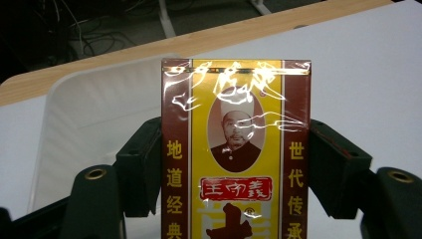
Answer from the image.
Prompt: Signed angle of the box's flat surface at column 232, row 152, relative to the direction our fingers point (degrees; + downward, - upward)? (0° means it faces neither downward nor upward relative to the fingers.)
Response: -20

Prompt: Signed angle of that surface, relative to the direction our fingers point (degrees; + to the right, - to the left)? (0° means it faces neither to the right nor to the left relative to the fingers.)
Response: 1

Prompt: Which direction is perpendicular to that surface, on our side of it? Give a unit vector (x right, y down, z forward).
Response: (0.02, -0.04, -1.00)

